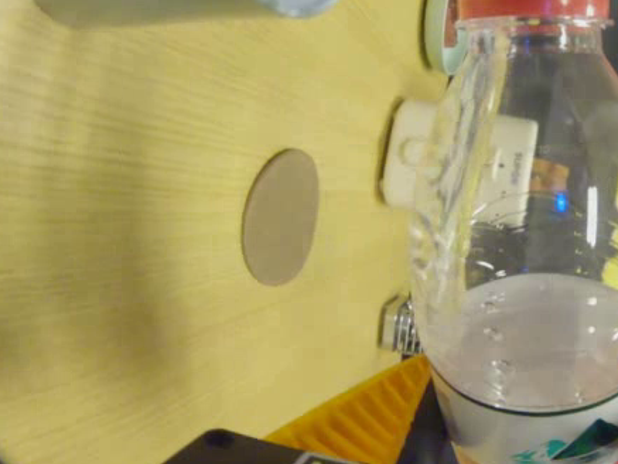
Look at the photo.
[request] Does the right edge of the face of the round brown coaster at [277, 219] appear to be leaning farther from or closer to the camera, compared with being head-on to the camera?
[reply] Farther from the camera
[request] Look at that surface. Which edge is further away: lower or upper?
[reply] The lower edge
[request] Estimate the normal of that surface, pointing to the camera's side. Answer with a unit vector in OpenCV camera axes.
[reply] x=0.84, y=0.17, z=-0.52
